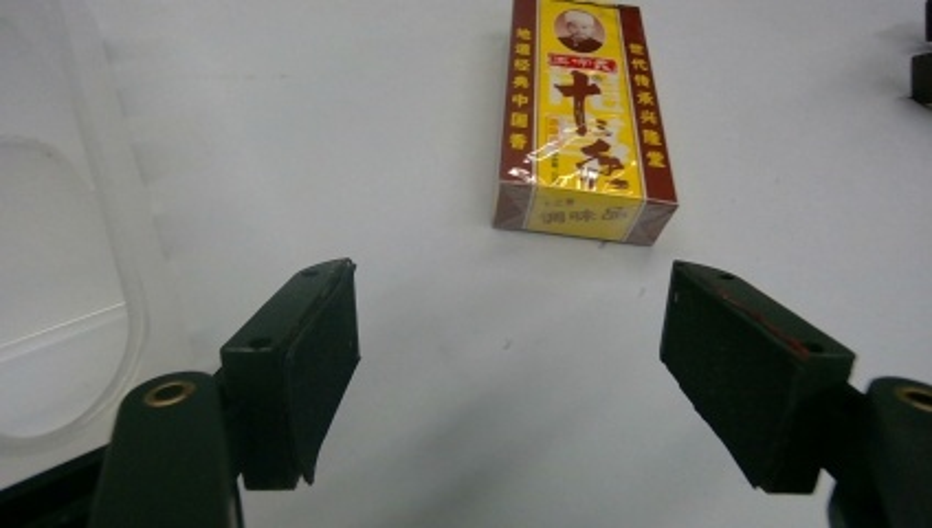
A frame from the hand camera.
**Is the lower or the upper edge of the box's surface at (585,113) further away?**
Upper

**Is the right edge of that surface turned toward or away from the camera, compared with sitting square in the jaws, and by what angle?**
Away by 4 degrees

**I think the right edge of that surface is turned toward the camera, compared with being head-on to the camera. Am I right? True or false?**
False

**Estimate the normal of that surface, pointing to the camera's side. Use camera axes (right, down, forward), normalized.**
x=0.08, y=-0.53, z=-0.85

